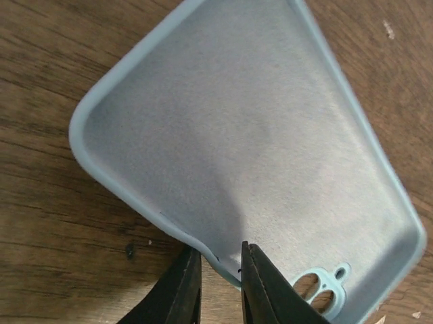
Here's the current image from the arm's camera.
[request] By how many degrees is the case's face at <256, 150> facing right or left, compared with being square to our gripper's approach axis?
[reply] right by 24 degrees
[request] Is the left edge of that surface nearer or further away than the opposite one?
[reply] nearer
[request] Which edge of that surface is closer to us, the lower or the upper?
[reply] upper
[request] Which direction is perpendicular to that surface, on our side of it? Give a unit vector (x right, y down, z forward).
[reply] [0.38, 0.17, -0.91]
